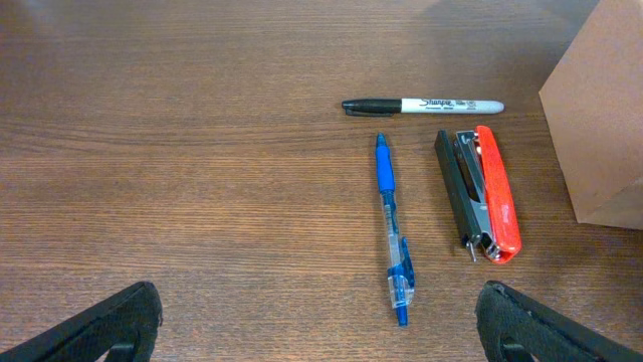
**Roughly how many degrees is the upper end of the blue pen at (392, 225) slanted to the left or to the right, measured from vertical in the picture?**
Left by 9 degrees

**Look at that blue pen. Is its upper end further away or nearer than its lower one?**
Further away

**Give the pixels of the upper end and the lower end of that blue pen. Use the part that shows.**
(378, 133) and (407, 326)

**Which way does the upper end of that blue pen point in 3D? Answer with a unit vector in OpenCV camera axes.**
[-0.02, -0.84, 0.54]

